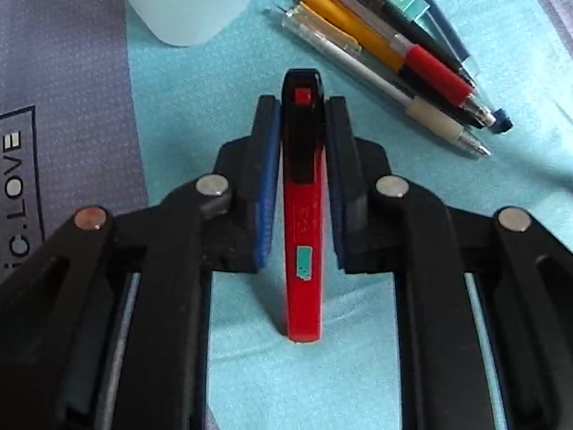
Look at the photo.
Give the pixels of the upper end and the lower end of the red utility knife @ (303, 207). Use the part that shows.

(304, 69) and (302, 342)

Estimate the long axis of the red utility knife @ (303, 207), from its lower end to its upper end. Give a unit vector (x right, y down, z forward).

x=-0.01, y=-0.84, z=-0.54

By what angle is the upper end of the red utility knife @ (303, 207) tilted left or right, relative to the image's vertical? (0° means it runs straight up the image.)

0°

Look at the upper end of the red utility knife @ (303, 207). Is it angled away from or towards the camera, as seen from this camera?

towards

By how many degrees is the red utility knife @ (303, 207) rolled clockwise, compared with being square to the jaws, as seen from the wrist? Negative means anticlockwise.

0

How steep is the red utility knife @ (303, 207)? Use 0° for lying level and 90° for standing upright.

36°

